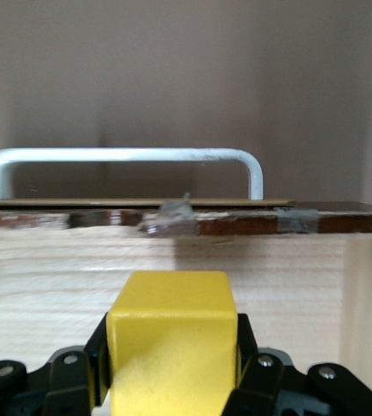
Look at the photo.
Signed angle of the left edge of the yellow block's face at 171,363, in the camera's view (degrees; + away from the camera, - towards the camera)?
3

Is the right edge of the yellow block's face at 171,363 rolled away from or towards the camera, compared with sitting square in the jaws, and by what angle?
1 degree away.

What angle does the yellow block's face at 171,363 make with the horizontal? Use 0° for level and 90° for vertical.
5 degrees.

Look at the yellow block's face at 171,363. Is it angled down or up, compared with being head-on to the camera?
Down.

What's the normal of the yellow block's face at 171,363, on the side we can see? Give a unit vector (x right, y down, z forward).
(-0.02, 0.10, -0.99)

